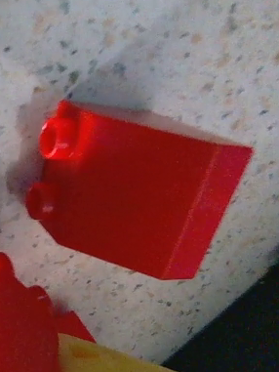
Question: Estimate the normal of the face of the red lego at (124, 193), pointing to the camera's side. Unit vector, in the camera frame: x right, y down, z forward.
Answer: (-0.12, 0.20, -0.97)

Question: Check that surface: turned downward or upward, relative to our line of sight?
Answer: Down.

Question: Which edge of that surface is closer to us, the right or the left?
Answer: Right.

